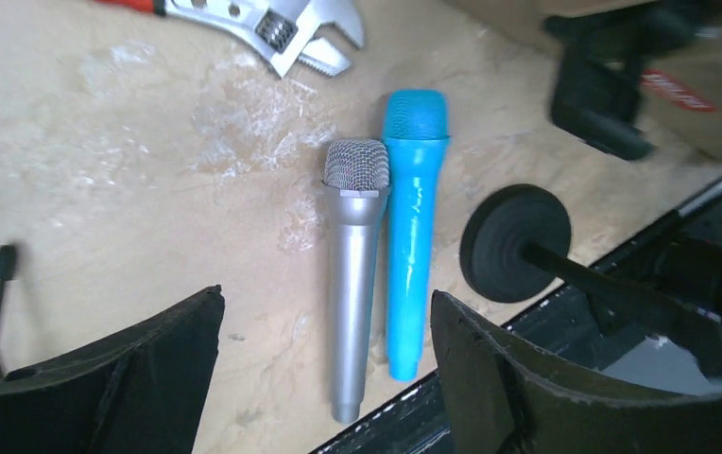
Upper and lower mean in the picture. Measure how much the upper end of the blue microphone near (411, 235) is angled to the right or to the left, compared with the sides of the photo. 3° to the right
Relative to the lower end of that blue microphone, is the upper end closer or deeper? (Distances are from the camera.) closer
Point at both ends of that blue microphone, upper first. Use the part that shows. (418, 89) and (404, 381)
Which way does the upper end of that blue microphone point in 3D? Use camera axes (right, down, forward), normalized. x=0.00, y=-0.93, z=-0.37
